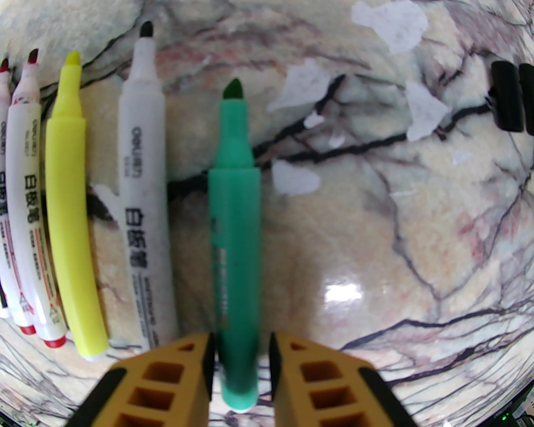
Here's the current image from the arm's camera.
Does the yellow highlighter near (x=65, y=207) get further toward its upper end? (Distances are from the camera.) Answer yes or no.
no
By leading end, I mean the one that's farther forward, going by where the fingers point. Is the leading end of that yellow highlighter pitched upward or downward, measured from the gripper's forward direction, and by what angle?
up by 73 degrees
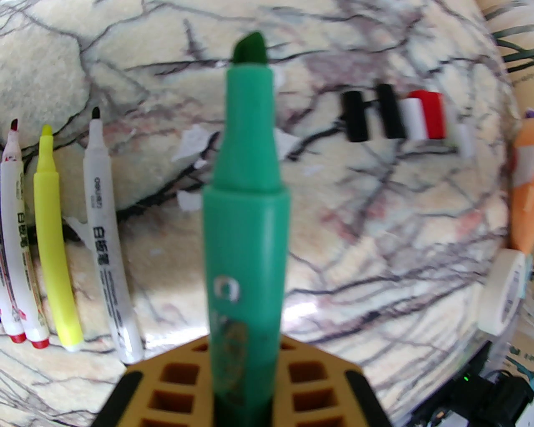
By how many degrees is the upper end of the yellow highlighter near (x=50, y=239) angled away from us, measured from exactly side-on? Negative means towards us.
-7
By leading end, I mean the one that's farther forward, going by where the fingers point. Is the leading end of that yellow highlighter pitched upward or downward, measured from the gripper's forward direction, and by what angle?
up by 64 degrees
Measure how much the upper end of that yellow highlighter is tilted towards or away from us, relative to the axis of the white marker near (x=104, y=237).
towards by 2 degrees
